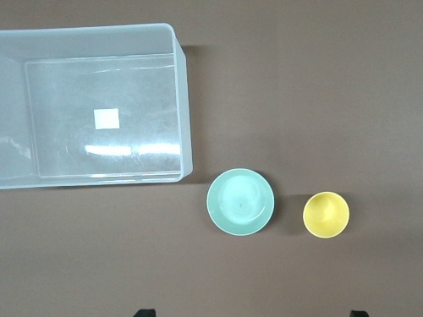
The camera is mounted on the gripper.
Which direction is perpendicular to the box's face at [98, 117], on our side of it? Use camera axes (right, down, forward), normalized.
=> (-0.18, -0.02, -0.98)
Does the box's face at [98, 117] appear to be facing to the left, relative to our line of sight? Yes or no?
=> yes
